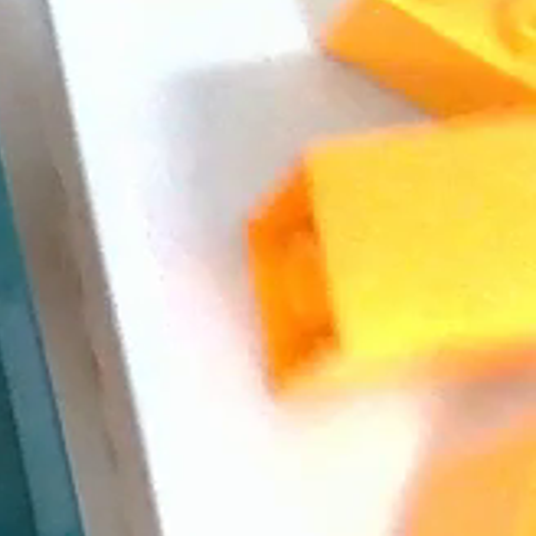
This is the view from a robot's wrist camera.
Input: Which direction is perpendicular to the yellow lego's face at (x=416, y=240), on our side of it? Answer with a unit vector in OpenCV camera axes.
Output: [0.29, -0.34, -0.89]
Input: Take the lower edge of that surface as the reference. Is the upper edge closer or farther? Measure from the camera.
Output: farther
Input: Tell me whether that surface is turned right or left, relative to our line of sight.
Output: right
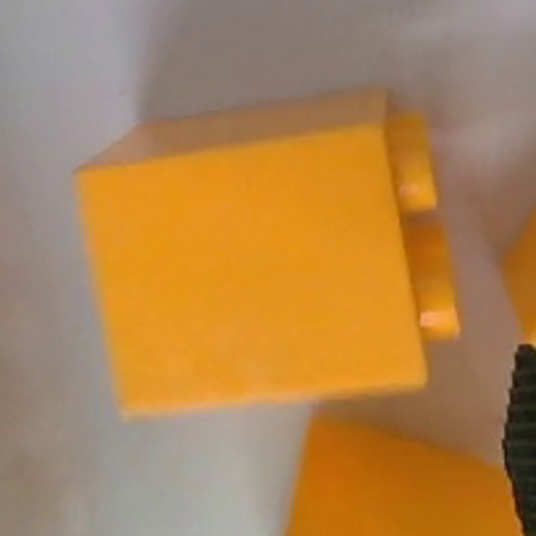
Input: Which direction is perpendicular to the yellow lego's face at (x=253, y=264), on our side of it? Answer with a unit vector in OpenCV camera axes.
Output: [-0.08, 0.21, -0.98]
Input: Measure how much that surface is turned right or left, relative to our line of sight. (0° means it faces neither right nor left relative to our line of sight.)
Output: 5 deg left
